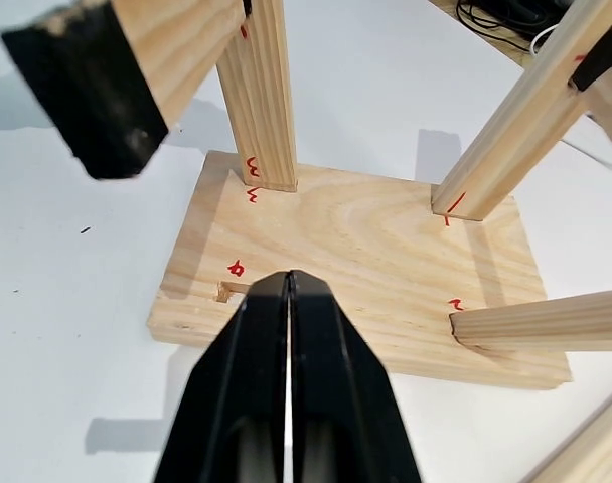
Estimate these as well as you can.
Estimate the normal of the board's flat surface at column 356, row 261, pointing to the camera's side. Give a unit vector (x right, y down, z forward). x=0.13, y=-0.51, z=-0.85
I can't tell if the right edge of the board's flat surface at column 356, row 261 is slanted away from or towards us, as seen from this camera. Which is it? away from us
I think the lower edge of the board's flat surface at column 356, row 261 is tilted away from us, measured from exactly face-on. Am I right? no
